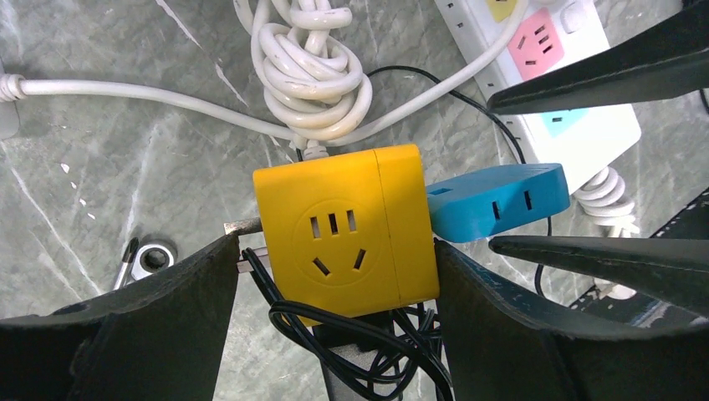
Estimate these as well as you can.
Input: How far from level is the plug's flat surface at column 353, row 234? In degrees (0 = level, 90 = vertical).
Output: 11°.
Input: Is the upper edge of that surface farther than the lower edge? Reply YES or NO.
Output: NO
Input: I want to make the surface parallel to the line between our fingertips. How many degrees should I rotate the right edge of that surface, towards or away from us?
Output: Turn it 5° towards us.
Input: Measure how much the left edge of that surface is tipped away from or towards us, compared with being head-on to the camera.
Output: 5° towards us.
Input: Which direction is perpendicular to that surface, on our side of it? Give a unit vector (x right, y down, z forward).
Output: (0.09, 0.08, -0.99)
